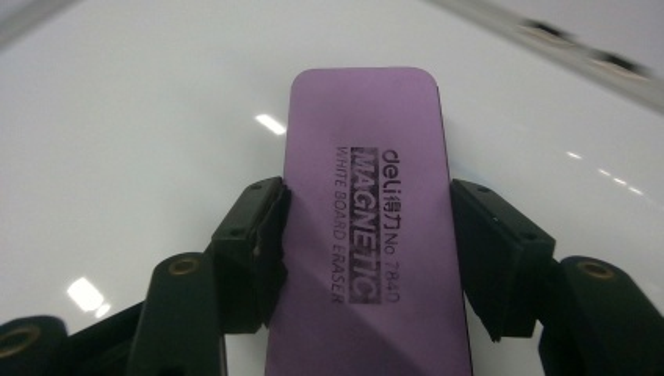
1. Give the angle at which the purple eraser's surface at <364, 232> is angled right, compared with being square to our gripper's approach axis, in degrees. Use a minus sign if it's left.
-4
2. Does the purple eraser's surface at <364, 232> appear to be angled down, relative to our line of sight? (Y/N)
N
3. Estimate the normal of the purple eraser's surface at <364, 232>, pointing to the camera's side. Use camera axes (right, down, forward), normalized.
x=-0.05, y=-0.37, z=-0.93
